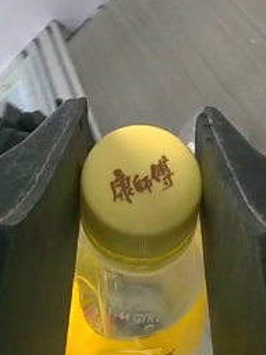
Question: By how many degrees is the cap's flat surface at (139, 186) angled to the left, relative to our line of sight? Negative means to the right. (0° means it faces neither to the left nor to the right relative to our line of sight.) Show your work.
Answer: Normal (right, down, forward): [0.08, -0.42, -0.90]
Result: -6

